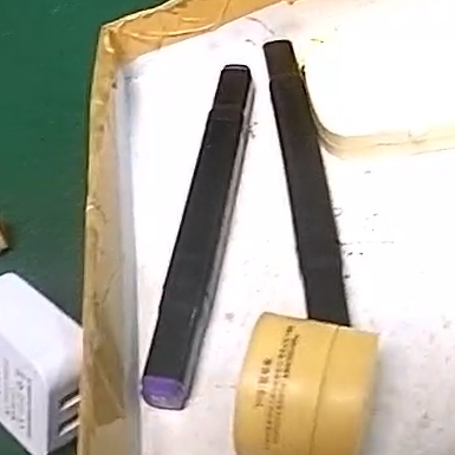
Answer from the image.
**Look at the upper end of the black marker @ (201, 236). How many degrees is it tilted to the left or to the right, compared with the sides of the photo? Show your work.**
Ends: upper (237, 63); lower (160, 408)
Result: right by 13°

